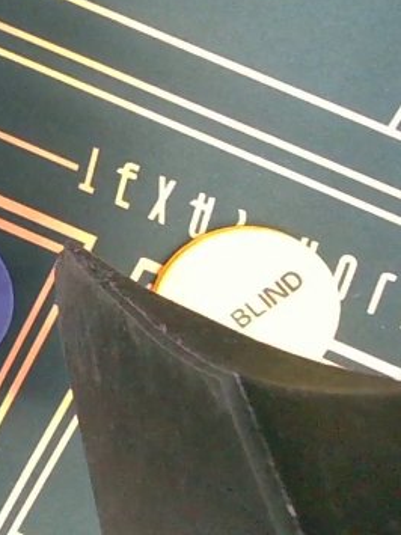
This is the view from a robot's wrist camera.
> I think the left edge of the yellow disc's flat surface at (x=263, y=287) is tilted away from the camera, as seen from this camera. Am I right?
No.
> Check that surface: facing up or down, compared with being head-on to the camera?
Down.
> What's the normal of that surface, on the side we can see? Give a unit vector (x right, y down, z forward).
[0.29, 0.31, -0.91]
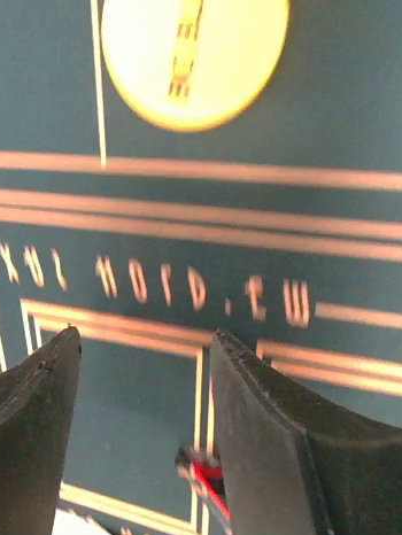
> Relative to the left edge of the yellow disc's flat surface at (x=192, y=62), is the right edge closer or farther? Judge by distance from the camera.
Closer.
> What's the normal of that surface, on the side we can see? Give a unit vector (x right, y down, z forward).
[-0.22, 0.39, -0.89]
